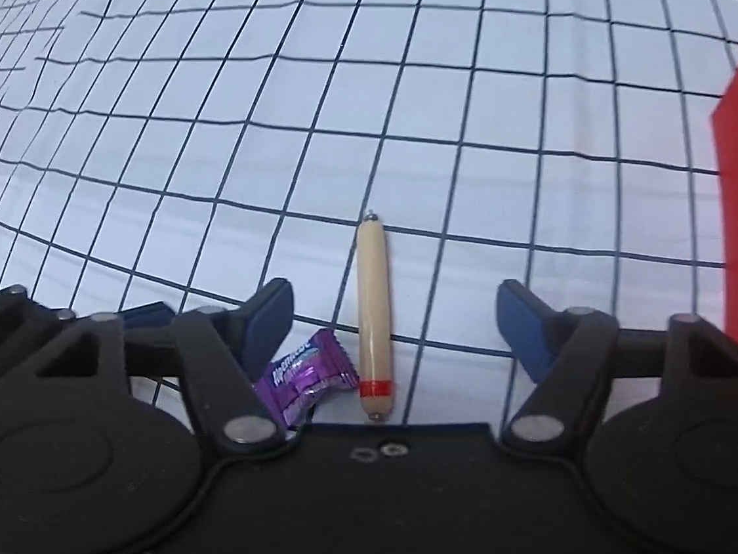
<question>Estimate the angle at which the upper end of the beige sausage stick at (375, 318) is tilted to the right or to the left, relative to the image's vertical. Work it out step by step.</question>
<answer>Ends: upper (372, 212); lower (378, 423)
Result: 2 degrees to the left</answer>
